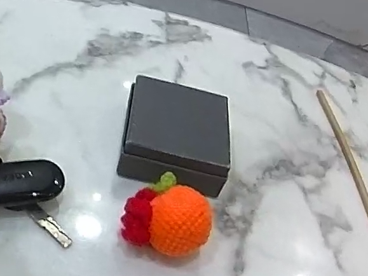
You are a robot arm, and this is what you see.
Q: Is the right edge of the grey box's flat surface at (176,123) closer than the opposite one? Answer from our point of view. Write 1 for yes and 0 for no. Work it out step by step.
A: Normal (right, down, forward): [0.28, -0.67, -0.69]
Result: 0
